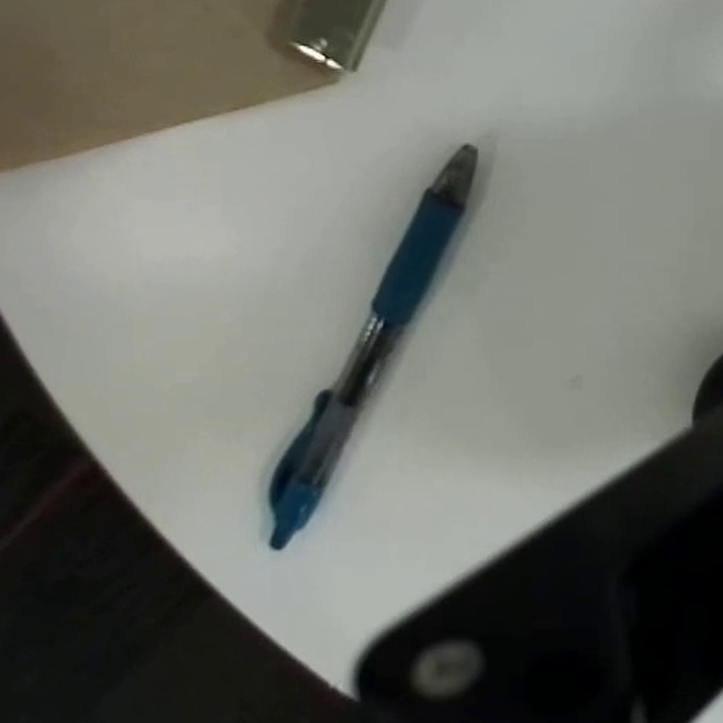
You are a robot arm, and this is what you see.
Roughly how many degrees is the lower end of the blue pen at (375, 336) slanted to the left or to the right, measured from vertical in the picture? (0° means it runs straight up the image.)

27 deg left.

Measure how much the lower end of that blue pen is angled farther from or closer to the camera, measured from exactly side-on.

35 deg farther.

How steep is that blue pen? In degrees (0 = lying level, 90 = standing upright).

3 deg.

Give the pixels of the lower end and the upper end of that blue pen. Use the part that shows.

(267, 546) and (473, 146)

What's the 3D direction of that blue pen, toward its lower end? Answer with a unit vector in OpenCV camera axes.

x=-0.35, y=0.74, z=0.58

